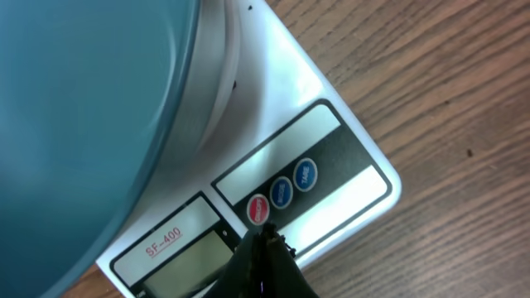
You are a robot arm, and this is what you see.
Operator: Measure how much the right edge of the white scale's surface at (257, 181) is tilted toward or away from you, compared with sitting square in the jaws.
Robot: 5° toward
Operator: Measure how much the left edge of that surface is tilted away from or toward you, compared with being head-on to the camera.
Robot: 7° away
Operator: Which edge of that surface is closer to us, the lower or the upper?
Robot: upper
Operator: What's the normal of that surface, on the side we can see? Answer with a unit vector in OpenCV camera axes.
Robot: (-0.09, 0.12, -0.99)
